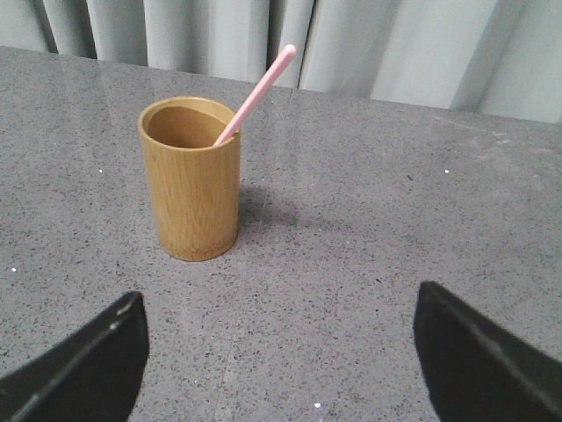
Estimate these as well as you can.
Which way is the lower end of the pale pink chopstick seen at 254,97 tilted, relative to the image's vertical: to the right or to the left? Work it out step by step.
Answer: Ends: lower 216,147; upper 293,46
Result: To the left
